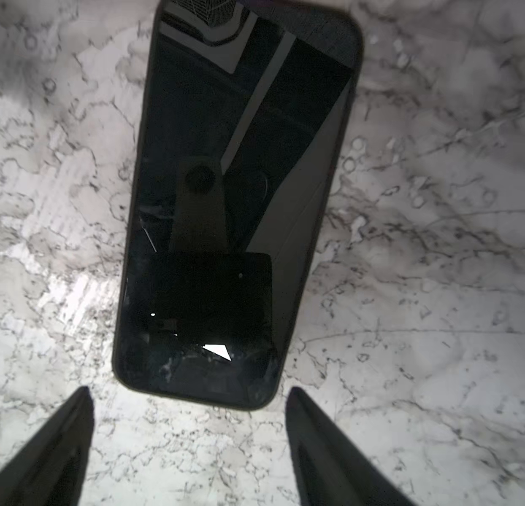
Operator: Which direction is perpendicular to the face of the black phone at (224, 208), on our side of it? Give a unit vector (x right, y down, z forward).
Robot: x=0.23, y=0.21, z=-0.95
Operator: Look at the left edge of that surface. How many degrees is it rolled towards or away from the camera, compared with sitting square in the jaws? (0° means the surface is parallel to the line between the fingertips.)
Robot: 1° away from the camera
